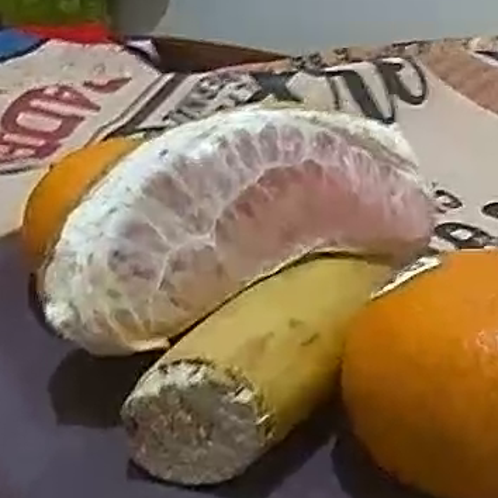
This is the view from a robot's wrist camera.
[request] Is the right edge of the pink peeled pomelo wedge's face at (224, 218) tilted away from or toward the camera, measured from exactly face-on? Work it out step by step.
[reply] Normal (right, down, forward): [0.35, -0.19, -0.91]
Result: Away from the camera.
